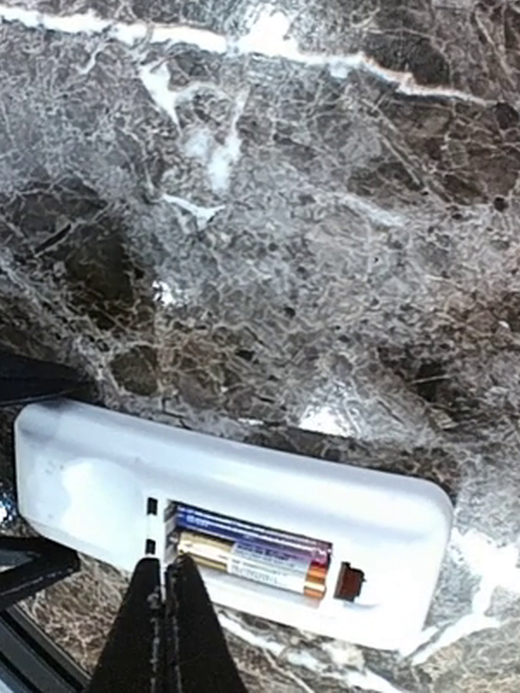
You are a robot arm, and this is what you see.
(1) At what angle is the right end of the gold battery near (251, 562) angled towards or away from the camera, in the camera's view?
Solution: towards by 18°
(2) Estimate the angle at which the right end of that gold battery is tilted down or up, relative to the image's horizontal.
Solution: down by 15°
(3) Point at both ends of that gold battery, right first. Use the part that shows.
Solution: (328, 582) and (175, 540)
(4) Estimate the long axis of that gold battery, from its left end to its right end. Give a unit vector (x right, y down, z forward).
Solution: [0.93, 0.12, -0.36]
